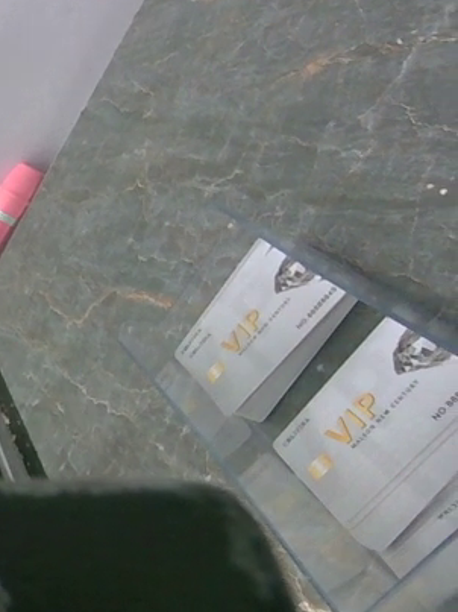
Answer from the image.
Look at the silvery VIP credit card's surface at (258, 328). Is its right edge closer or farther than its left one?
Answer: Closer.
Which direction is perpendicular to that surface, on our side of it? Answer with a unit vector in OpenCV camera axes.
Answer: [-0.70, -0.31, -0.64]
